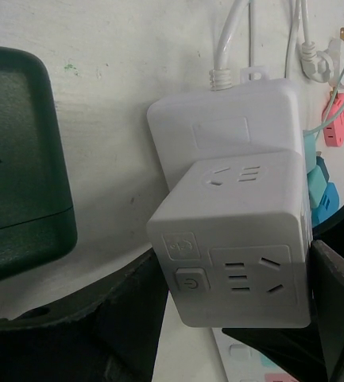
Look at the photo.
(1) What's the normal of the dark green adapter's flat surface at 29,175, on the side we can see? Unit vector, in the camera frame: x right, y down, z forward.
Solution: x=0.72, y=0.10, z=-0.68
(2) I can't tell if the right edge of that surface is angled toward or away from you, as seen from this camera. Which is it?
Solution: away from me
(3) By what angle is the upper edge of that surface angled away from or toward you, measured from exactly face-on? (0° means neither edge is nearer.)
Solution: toward me by 4°
